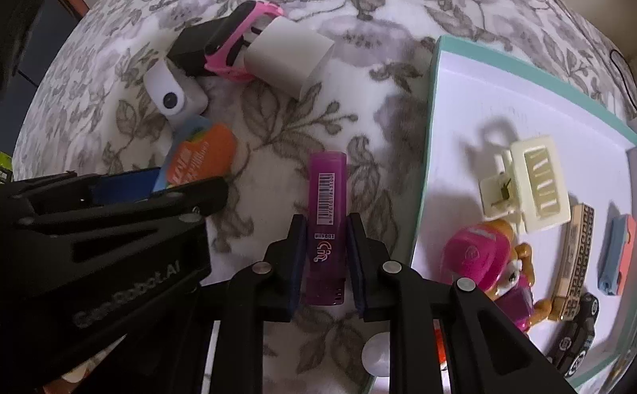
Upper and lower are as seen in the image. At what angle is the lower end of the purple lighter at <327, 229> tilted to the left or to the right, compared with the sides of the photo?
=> left by 3 deg
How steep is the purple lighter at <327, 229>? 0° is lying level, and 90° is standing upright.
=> 1 deg
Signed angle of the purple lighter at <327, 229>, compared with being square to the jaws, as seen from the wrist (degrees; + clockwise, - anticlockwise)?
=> 3
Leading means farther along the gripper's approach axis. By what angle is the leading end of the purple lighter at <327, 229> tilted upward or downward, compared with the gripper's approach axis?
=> up by 58 deg
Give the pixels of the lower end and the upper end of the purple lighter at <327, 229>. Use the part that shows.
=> <323, 305> and <330, 151>
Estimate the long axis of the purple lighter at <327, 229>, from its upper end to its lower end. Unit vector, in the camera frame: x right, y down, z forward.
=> x=-0.05, y=0.99, z=-0.13
